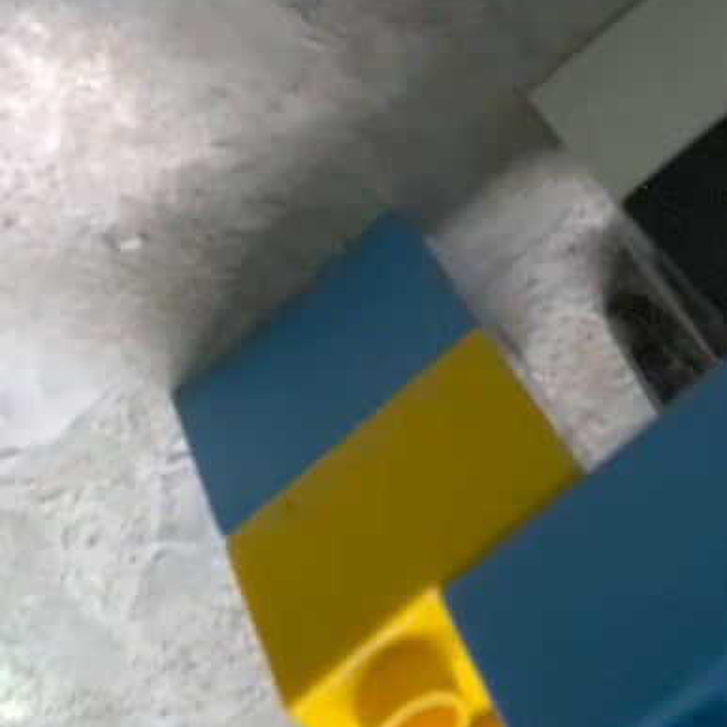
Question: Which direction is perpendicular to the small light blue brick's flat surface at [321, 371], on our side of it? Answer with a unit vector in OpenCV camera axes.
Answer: x=-0.51, y=-0.49, z=-0.71

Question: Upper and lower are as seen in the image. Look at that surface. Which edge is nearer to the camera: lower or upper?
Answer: The lower edge

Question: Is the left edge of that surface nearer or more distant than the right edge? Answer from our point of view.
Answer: More distant

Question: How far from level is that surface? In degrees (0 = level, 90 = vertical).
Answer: 90 deg

